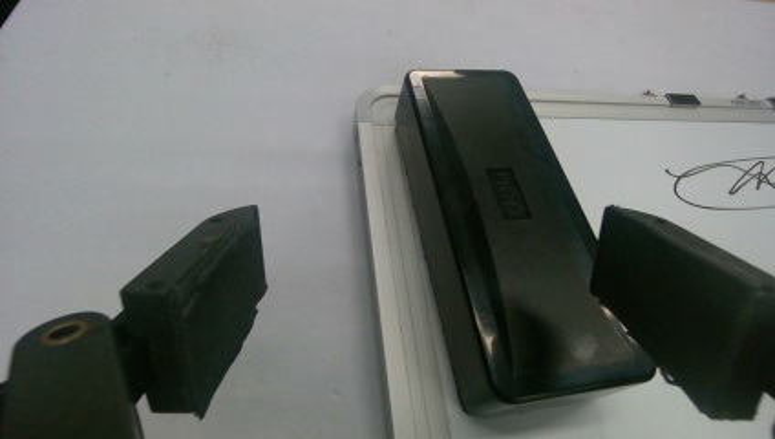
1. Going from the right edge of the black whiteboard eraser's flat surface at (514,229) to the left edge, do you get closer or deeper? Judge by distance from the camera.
closer
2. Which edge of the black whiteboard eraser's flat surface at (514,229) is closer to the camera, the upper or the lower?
the lower edge
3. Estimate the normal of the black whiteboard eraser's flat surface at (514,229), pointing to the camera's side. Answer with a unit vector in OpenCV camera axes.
[0.11, -0.50, -0.86]
